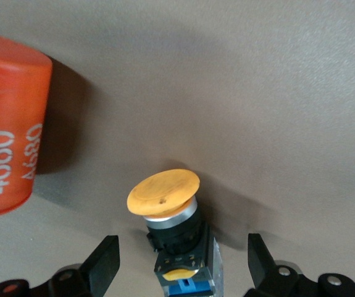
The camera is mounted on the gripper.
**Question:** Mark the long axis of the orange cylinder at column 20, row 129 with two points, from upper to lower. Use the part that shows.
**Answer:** column 29, row 45 and column 11, row 213

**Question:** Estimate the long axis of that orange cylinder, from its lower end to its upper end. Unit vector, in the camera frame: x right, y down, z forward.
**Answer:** x=0.32, y=-0.87, z=-0.36

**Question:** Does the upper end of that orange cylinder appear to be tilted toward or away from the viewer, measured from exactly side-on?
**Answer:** Toward.

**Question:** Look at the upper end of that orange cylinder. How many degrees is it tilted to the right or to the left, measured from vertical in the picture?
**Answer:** Right by 6°.

